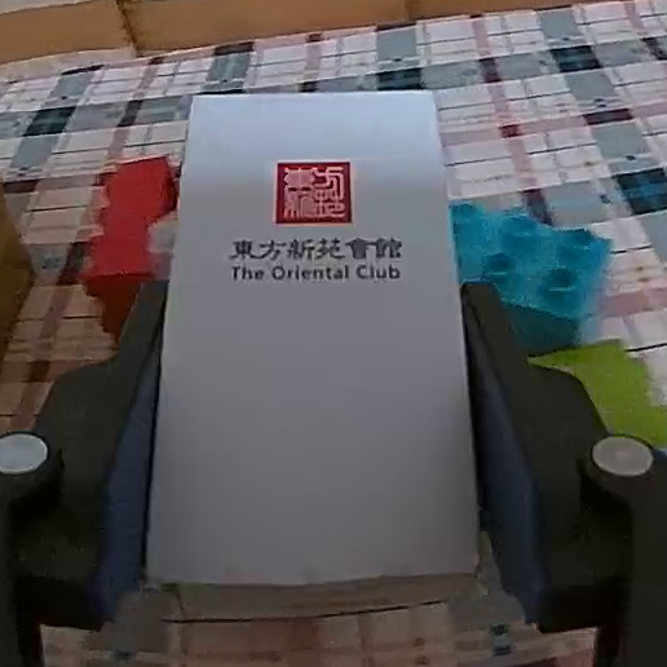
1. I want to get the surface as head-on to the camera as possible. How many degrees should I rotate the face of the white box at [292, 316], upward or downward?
Turn it down by 23 degrees
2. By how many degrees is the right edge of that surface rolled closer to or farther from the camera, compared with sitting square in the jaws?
Closer by 2 degrees
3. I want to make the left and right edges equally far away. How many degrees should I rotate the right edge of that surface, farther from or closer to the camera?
Turn it farther from the camera by 3 degrees
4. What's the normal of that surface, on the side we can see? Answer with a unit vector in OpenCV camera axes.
(0.00, -0.37, -0.93)
